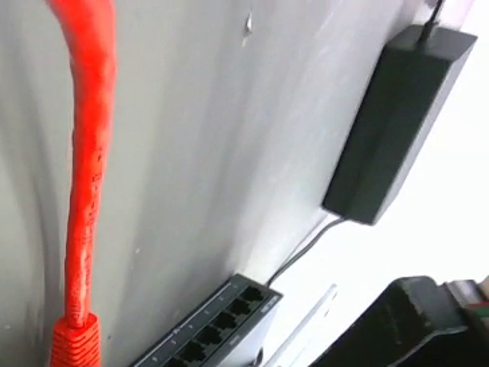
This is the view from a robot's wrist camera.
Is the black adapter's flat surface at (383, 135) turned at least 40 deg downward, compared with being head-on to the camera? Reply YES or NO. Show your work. Normal (right, down, forward): (-0.33, 0.36, -0.88)
Result: NO
